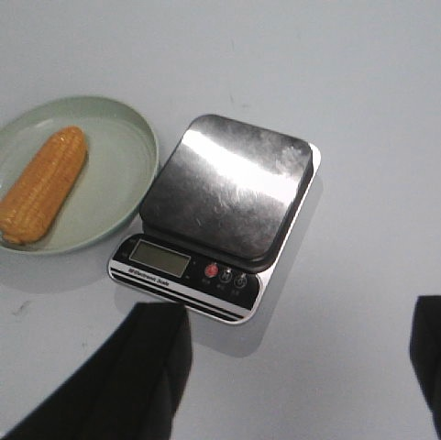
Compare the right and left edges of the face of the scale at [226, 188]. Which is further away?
The left edge
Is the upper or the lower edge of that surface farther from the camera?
The upper edge
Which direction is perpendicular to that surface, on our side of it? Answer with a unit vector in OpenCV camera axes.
(-0.17, -0.48, -0.86)
